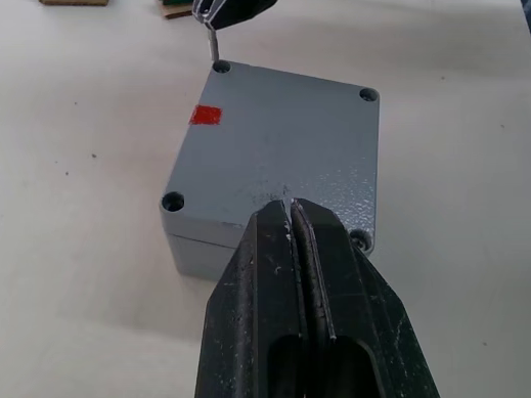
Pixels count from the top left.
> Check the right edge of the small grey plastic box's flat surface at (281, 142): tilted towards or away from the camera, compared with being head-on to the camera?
away from the camera
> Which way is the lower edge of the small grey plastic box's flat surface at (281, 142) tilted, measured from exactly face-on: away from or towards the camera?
towards the camera
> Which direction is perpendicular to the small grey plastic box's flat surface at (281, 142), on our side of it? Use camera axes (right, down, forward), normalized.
(0.09, -0.51, -0.85)
